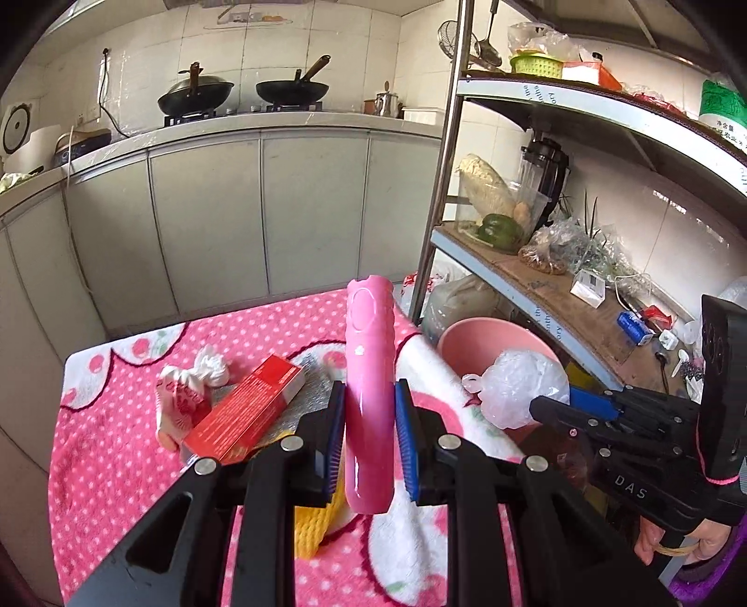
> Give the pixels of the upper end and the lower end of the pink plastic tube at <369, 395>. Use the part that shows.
<370, 276> and <369, 513>
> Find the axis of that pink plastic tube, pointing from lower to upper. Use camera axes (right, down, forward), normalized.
(0.00, -0.89, 0.46)
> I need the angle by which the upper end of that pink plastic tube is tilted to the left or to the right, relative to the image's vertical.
0°
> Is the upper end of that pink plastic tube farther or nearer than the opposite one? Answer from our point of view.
farther
